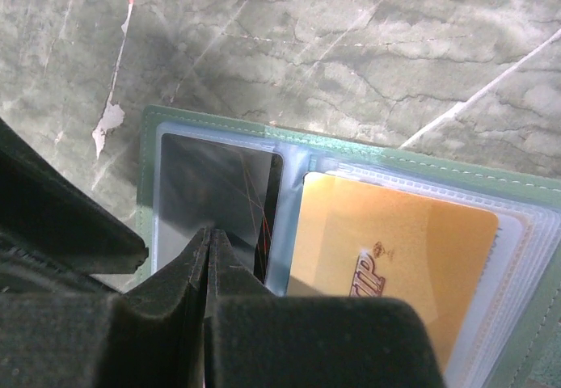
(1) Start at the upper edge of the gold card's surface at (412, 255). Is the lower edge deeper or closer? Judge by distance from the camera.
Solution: Deeper.
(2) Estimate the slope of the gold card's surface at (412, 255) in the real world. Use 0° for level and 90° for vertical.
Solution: 12 degrees.
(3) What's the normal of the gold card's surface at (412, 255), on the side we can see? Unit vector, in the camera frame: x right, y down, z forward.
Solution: (-0.16, 0.26, -0.95)
